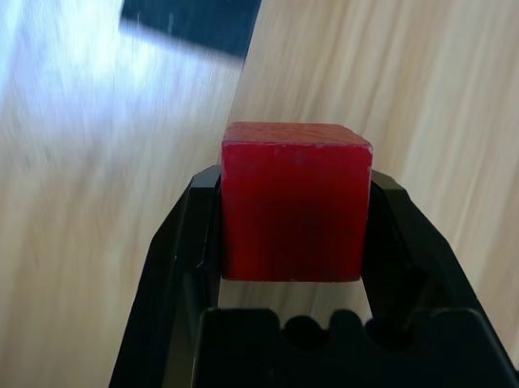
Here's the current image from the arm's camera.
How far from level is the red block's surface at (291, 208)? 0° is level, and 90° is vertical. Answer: 15°.
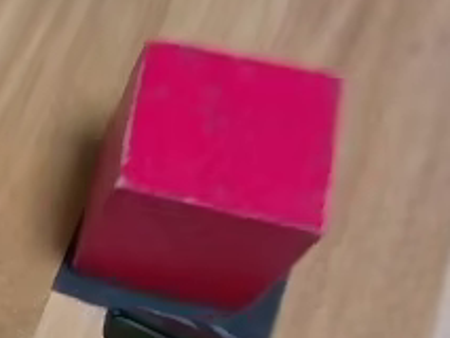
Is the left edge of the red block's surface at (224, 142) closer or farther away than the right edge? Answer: Closer.
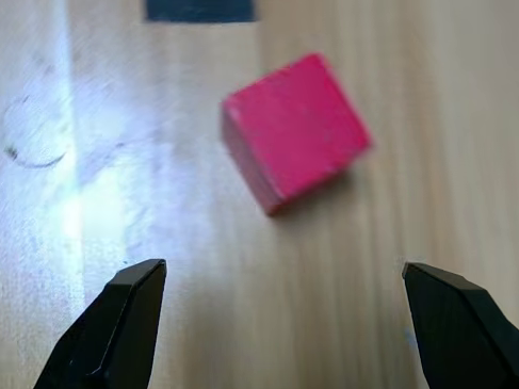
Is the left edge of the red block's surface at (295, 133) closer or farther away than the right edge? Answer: Closer.
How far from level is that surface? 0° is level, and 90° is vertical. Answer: 2°.
